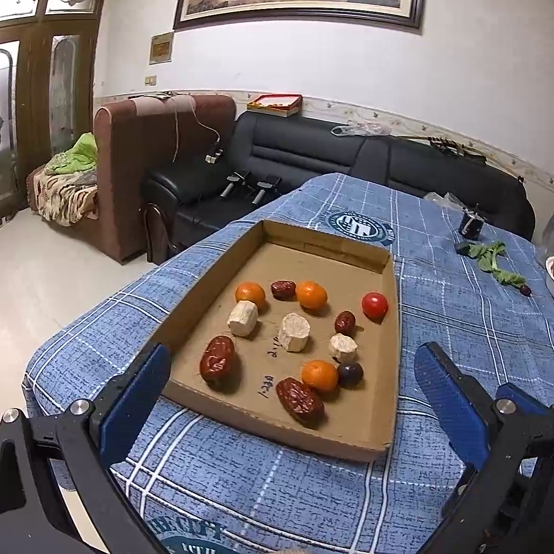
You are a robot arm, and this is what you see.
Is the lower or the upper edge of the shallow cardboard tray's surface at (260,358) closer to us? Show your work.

Normal (right, down, forward): (0.12, -0.80, -0.58)
Result: lower

